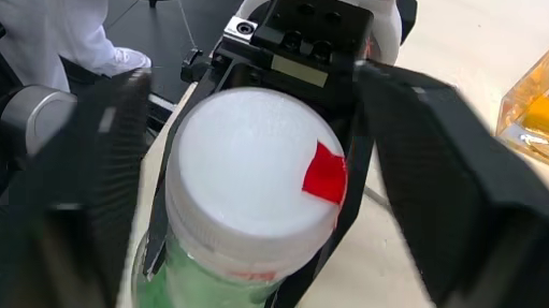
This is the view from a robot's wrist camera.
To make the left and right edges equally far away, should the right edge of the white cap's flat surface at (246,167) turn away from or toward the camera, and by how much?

turn it toward the camera by 8°

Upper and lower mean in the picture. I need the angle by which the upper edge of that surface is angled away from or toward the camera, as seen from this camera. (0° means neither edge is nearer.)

away by 23°

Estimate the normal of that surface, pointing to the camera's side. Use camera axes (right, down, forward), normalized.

(0.18, -0.42, -0.89)

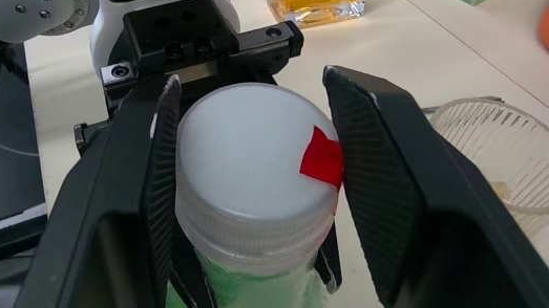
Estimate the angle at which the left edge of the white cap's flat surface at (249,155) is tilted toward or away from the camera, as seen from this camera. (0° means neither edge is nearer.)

toward by 1°

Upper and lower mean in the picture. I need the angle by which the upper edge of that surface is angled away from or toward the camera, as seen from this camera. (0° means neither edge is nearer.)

away by 32°

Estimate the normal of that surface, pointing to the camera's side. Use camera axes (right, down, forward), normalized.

(0.06, -0.53, -0.85)

